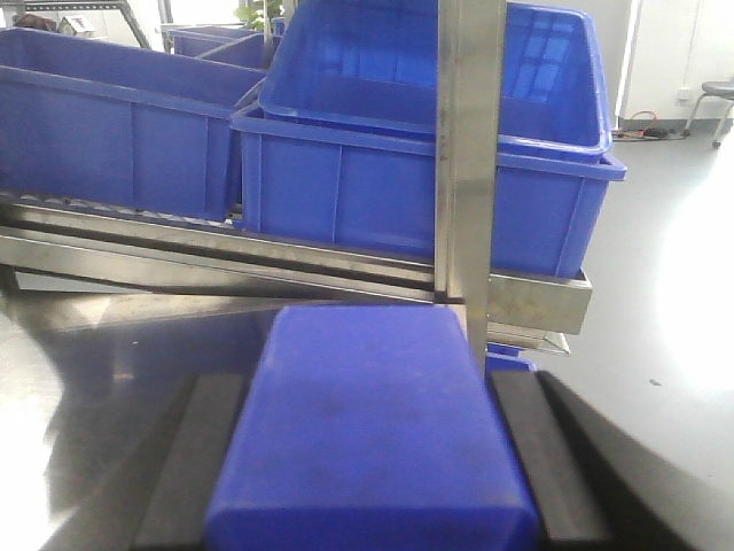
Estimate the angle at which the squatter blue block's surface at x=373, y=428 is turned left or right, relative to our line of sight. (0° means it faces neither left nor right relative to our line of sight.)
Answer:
4° left
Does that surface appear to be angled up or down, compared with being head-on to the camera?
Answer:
up
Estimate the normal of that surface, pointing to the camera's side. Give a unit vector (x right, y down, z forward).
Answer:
x=-0.05, y=-0.91, z=-0.42
